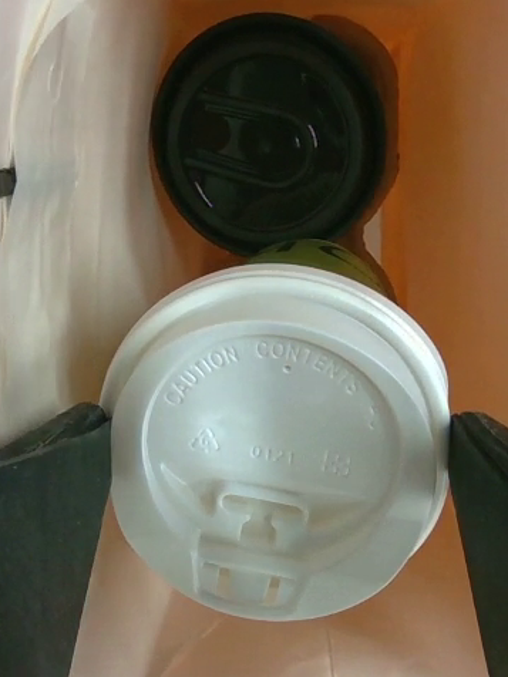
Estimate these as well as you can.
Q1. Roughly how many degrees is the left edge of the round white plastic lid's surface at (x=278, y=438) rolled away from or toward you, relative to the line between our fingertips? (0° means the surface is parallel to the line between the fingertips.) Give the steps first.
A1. Normal (right, down, forward): x=-0.10, y=0.24, z=-0.96
Line between the fingertips: x=1.00, y=0.00, z=-0.05
Result: Away from me by 3°.

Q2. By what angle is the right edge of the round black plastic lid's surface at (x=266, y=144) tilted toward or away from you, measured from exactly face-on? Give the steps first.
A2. Normal (right, down, forward): x=-0.06, y=0.31, z=-0.95
Result: Toward me by 3°.

